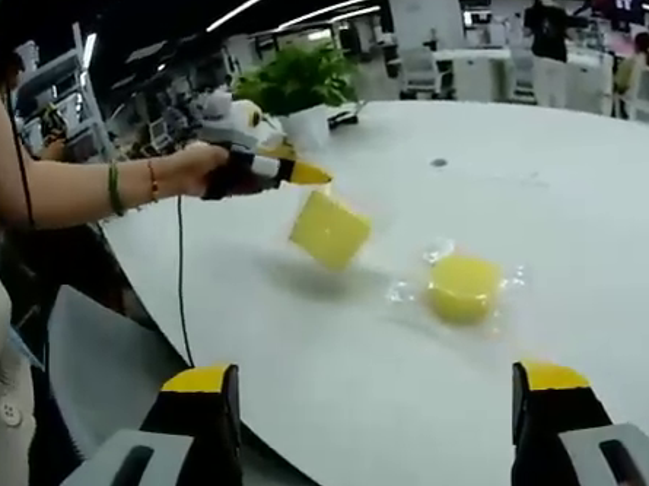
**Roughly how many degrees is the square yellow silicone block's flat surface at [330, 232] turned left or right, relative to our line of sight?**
12 degrees left

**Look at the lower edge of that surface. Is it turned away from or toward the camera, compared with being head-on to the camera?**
away

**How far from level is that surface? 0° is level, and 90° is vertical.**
64 degrees

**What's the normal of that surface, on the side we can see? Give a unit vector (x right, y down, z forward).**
x=-0.22, y=0.21, z=-0.95

